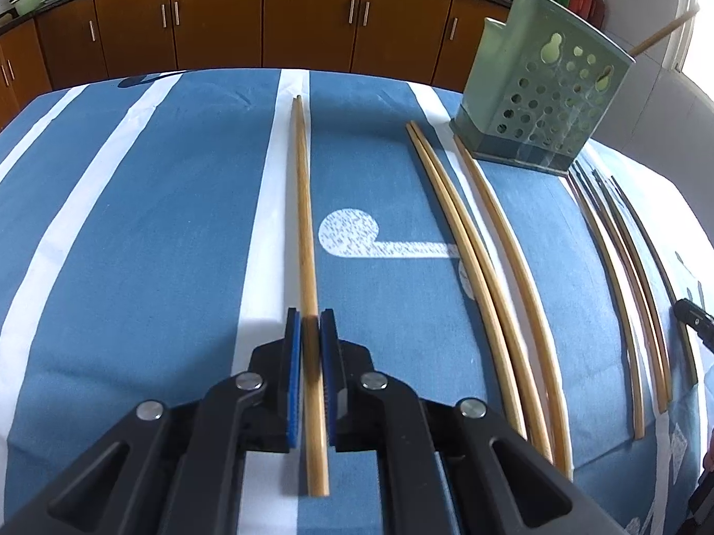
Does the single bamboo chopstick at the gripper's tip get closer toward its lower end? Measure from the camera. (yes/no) Yes.
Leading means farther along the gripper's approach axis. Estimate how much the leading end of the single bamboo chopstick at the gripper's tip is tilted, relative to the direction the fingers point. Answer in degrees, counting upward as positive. 35
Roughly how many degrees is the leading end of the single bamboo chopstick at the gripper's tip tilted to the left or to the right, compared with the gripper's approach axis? 3° left.
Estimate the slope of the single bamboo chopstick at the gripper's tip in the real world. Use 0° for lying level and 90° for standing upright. 1°.
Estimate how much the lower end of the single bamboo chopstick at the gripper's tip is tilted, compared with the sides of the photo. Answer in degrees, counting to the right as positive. 3
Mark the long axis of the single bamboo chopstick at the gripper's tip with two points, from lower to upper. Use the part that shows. (318, 497) and (299, 95)
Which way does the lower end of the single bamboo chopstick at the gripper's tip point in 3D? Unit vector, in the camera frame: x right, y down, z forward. x=0.13, y=0.82, z=-0.56
